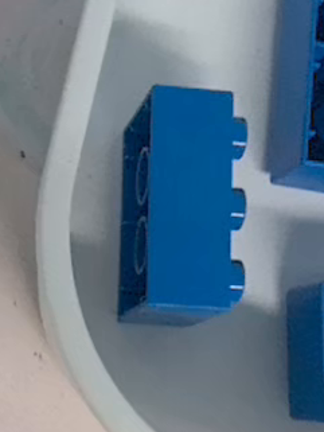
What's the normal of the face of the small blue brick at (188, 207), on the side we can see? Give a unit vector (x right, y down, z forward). x=0.23, y=-0.21, z=-0.95
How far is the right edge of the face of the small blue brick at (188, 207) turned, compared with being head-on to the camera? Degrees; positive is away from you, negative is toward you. 15
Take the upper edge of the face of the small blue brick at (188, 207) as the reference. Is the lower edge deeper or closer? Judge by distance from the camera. Closer
